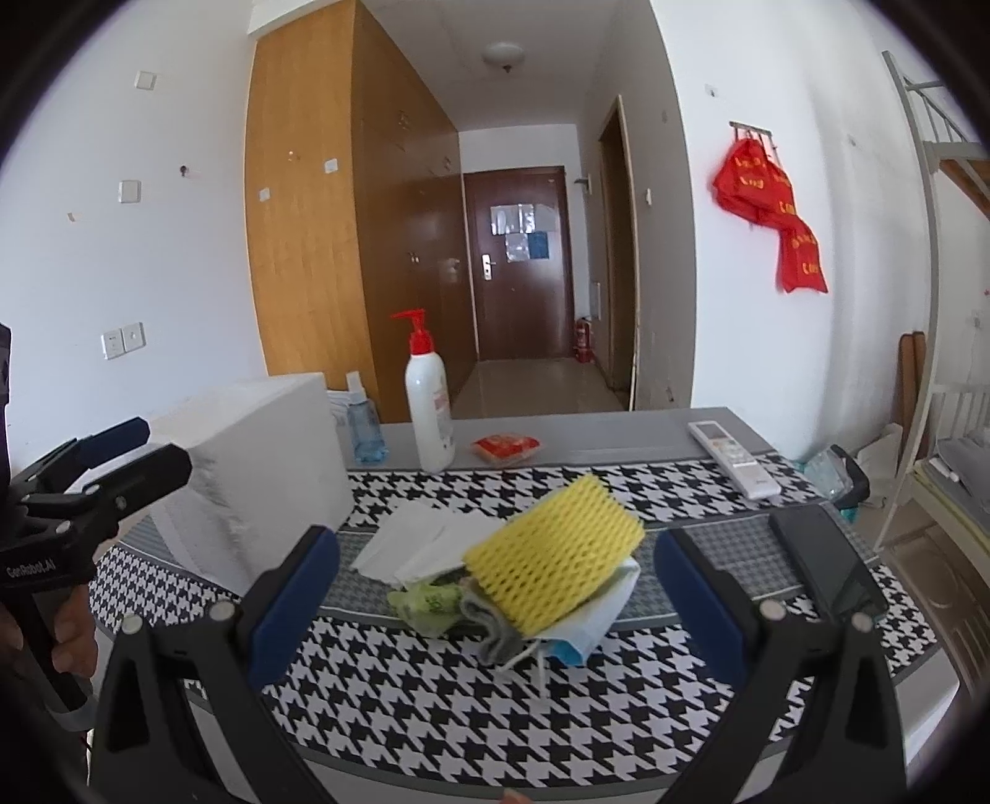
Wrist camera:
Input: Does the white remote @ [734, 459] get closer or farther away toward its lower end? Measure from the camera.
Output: closer
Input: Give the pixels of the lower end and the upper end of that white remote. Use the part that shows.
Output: [772, 502] and [693, 417]
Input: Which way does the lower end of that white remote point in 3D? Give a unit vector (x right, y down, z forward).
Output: x=-0.07, y=0.34, z=-0.94
